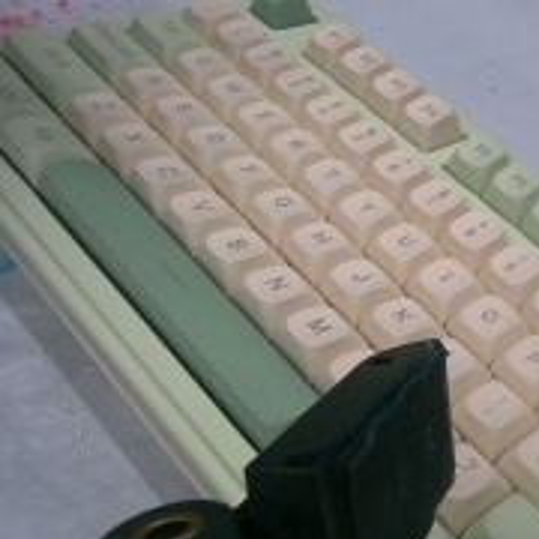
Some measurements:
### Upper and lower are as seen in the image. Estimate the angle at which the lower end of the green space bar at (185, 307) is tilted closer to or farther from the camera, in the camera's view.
closer by 45 degrees

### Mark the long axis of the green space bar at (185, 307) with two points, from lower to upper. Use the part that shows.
(290, 426) and (56, 163)

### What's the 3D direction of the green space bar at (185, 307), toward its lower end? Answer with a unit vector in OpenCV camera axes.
(0.48, 0.56, -0.67)

